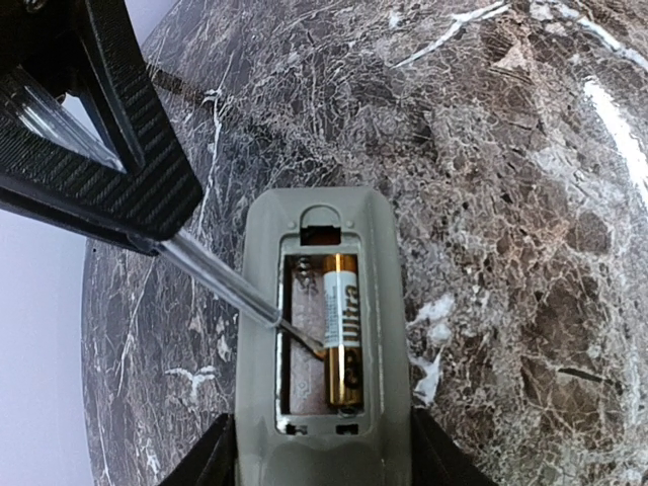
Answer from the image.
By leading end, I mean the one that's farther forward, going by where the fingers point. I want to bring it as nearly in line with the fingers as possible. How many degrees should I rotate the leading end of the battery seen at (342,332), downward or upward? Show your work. Ends: upper (340,254); lower (343,409)
Axis, lower to upper (right, down, forward): (-0.01, -0.92, 0.39)
Fingers: (-0.02, -0.40, 0.92)
Result: Turn it down by 44°.
